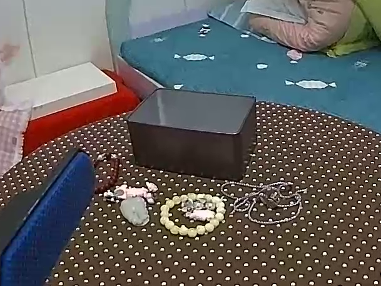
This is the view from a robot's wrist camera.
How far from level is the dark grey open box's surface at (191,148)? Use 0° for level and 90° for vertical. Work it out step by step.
Normal (right, down, forward): (-0.35, 0.54, -0.76)
Up: (-0.11, -0.84, -0.54)
Result: 90 degrees
